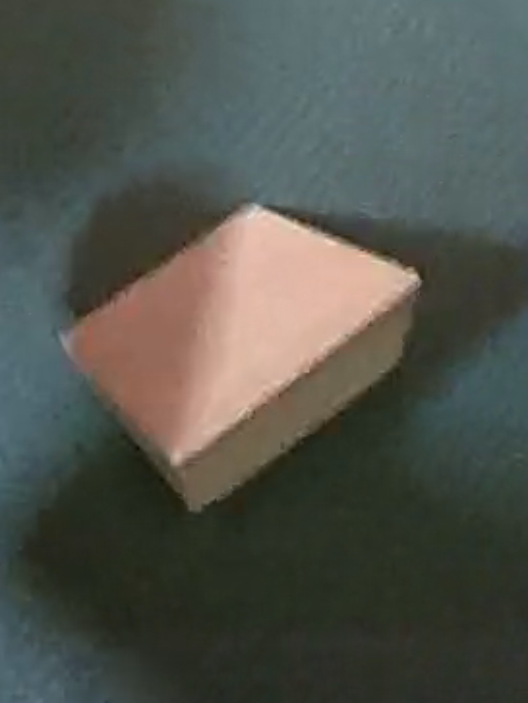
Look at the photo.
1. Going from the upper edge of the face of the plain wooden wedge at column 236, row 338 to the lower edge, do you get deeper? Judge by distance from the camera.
no
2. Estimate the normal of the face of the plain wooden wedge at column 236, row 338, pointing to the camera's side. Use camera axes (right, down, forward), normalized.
[-0.13, -0.50, -0.86]
